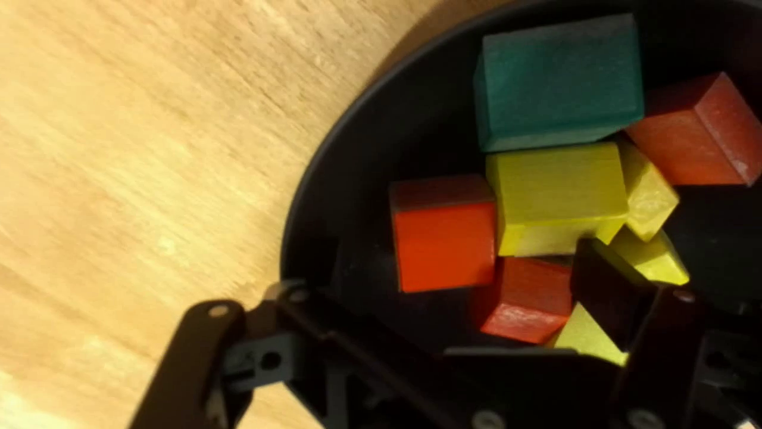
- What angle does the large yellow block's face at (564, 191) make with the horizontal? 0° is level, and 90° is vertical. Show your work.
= Normal (right, down, forward): (-0.09, -0.12, -0.99)
Up: (-0.05, 0.46, -0.89)
Result: 34 deg
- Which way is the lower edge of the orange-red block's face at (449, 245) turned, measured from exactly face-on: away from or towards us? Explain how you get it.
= Normal (right, down, forward): (0.08, 0.46, -0.88)
Result: away from us
